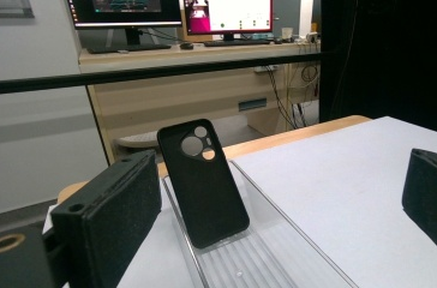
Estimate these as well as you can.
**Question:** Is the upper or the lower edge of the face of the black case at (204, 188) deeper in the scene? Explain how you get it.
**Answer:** Normal (right, down, forward): [0.15, -0.37, -0.92]
Result: upper

